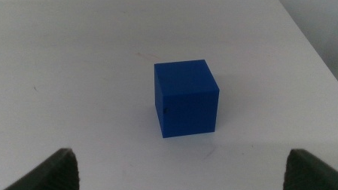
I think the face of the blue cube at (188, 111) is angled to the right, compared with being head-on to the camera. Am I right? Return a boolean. True
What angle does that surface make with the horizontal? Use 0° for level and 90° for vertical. 88 degrees
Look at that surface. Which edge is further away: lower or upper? The lower edge
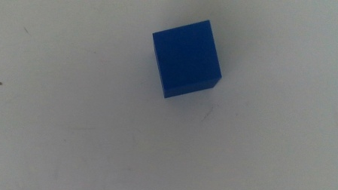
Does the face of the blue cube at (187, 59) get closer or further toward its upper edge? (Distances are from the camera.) Further
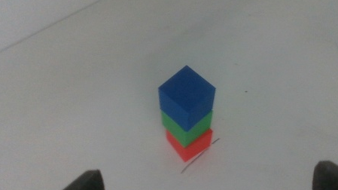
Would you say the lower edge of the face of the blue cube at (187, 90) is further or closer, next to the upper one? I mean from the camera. Closer
